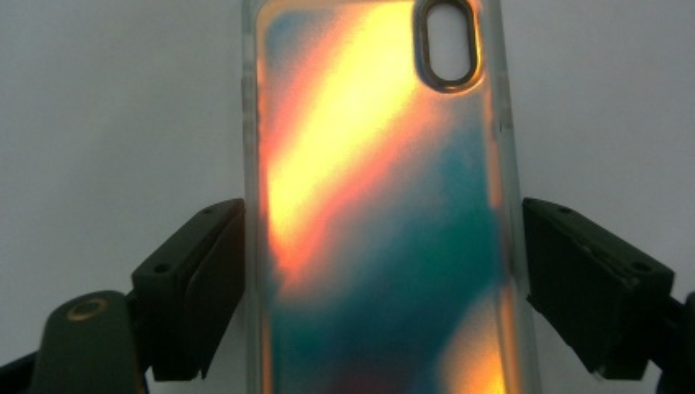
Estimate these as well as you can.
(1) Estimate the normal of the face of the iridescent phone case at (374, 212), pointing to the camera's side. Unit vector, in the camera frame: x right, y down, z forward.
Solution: x=0.00, y=-0.12, z=-0.99
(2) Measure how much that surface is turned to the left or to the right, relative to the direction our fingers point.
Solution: 0°.
